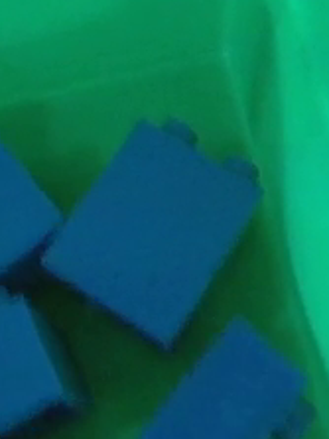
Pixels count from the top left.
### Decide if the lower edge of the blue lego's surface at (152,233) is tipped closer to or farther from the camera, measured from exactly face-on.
closer to the camera

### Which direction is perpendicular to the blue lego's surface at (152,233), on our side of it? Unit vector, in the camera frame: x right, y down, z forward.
(-0.03, -0.28, -0.96)

